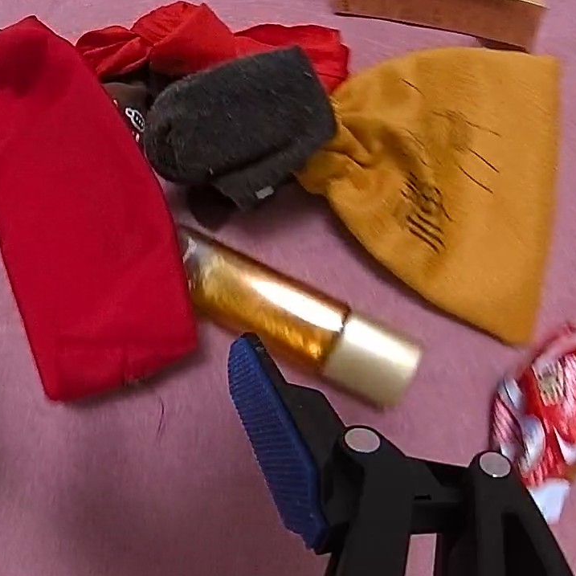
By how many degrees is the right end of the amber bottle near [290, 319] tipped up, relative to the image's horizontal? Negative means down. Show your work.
Ends: right [408, 387]; left [169, 250]
Result: -30
